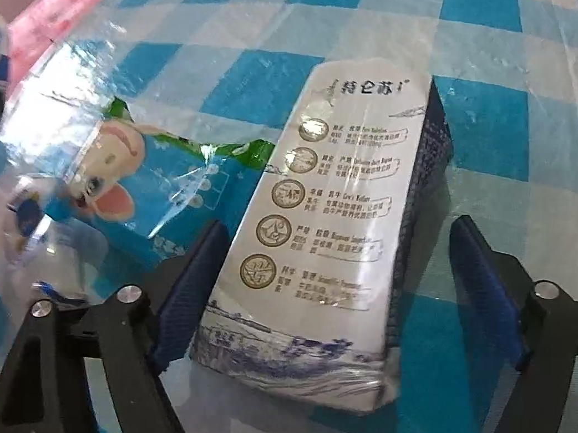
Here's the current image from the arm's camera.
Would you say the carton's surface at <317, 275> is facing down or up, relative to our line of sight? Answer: Up
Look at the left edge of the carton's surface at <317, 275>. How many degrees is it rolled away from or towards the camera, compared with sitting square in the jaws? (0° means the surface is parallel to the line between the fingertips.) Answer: 11 deg away
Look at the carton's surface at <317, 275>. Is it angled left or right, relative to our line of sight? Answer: Left
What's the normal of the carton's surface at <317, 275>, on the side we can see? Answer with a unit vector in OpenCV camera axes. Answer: [-0.30, -0.52, -0.80]
